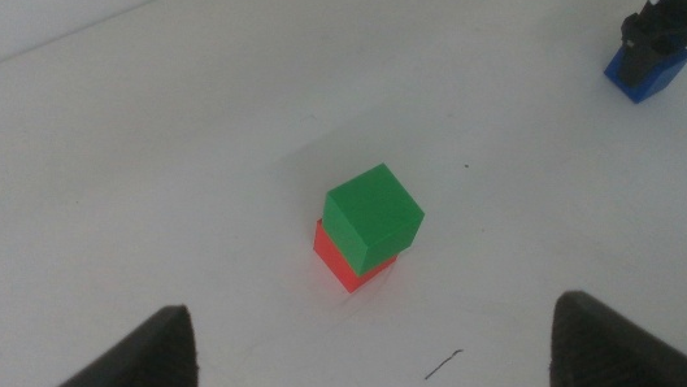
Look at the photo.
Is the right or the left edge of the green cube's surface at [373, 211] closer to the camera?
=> The left edge.
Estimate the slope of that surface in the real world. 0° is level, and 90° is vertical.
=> 9 degrees.
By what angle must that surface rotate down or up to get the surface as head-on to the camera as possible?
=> Turn it down by 23 degrees.
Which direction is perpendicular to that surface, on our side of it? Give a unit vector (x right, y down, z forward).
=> [0.13, -0.41, -0.91]
